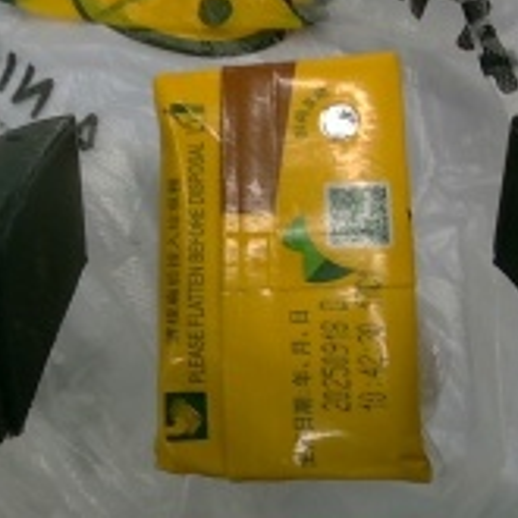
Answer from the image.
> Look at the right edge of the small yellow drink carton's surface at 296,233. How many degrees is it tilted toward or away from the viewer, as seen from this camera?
toward by 2 deg
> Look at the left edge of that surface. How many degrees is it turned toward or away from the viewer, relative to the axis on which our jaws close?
away by 6 deg
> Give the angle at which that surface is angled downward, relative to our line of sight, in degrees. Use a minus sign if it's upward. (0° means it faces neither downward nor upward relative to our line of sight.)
-2
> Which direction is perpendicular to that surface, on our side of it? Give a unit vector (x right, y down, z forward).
[-0.09, -0.01, -1.00]
